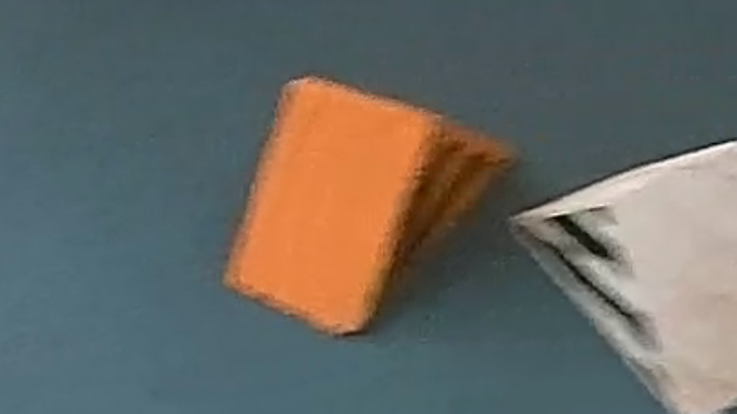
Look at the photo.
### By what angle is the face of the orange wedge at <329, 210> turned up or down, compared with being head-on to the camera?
6 degrees up

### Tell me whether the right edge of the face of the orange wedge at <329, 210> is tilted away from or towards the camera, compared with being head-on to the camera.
towards

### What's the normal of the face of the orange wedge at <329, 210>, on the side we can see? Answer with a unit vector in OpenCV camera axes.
[-0.48, -0.10, -0.87]

